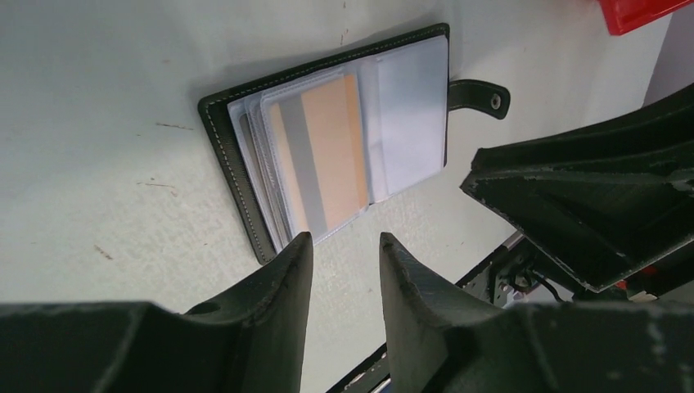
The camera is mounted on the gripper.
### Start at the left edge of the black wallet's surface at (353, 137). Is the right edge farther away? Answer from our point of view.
yep

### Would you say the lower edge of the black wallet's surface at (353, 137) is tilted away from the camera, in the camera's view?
yep

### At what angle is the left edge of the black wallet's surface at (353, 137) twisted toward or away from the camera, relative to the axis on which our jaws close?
toward by 37 degrees

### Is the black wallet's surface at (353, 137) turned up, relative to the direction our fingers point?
yep

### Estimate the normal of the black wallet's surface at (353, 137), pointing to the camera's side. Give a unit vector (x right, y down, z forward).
x=0.60, y=0.39, z=-0.70

